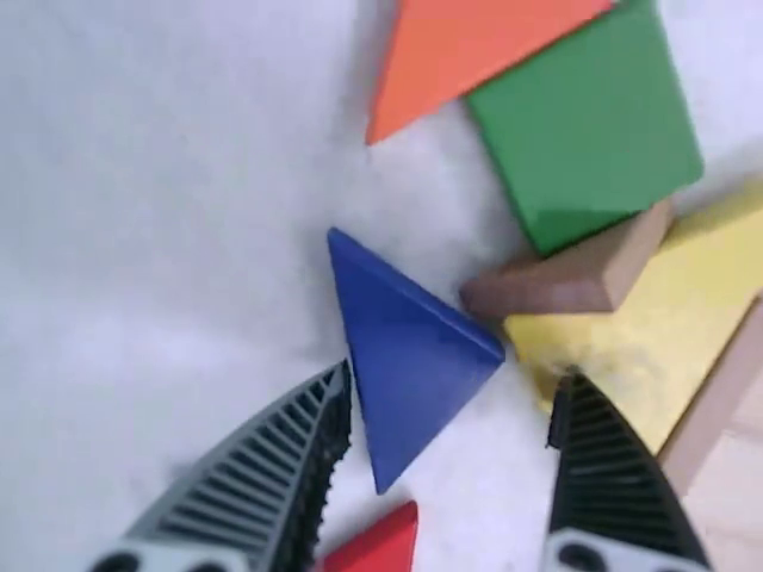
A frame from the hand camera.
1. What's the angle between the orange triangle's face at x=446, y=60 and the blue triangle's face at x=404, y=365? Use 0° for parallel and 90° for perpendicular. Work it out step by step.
Normal (right, down, forward): [0.00, 0.40, -0.92]
Other normal: [0.05, 0.41, -0.91]
Result: 3°
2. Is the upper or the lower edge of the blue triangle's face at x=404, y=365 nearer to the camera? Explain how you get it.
Normal (right, down, forward): [0.05, 0.41, -0.91]
Result: upper
